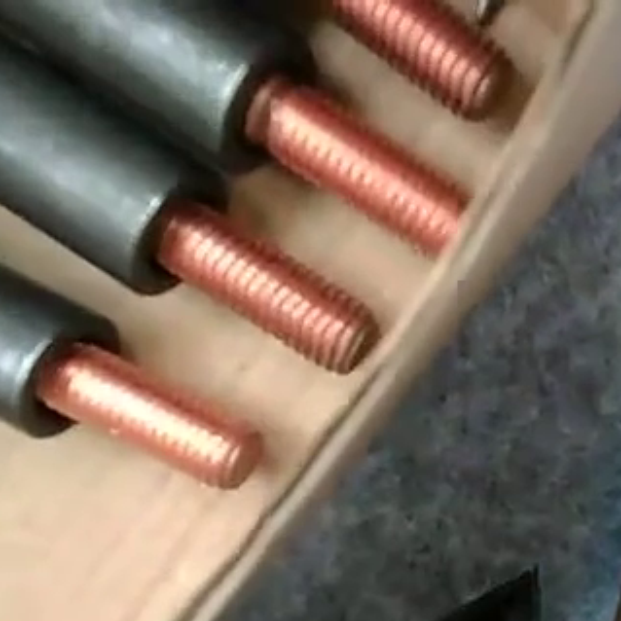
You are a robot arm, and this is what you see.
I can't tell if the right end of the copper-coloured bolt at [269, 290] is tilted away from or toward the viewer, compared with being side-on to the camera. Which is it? Toward
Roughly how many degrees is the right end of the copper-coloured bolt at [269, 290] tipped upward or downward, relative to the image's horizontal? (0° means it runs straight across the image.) Down by 32 degrees
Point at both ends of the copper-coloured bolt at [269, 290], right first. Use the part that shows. [368, 352] and [159, 223]
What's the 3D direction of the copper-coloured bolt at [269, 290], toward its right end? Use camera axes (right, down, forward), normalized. [0.82, 0.51, -0.24]
